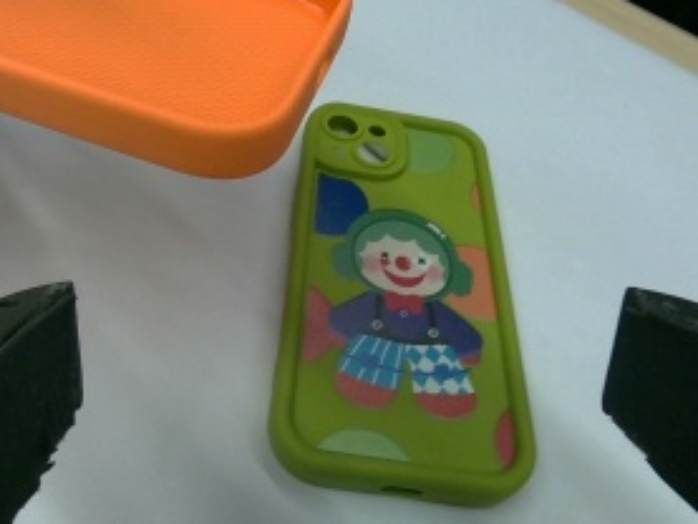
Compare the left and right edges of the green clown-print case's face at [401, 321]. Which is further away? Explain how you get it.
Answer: Normal (right, down, forward): (0.22, -0.58, -0.79)
Result: the right edge
